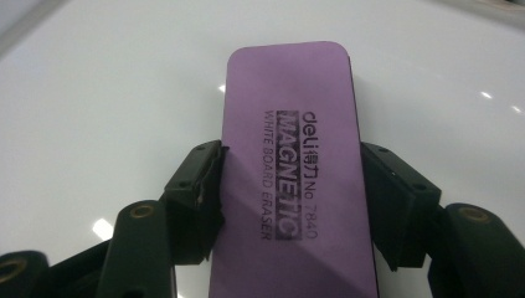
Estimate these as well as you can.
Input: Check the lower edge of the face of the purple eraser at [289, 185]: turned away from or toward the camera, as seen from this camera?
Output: Toward
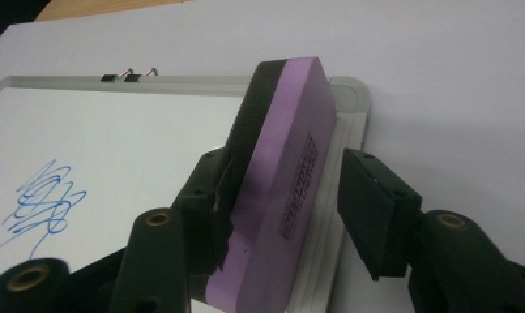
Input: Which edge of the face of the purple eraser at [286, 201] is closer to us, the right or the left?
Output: Left
